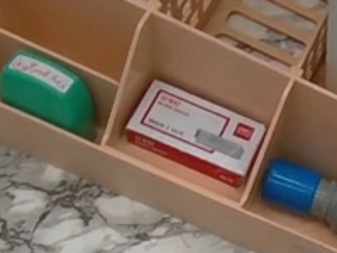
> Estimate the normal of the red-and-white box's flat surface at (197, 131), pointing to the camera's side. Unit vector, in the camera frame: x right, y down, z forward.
(-0.02, -0.50, -0.86)
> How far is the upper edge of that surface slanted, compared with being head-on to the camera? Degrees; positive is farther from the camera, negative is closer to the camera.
30
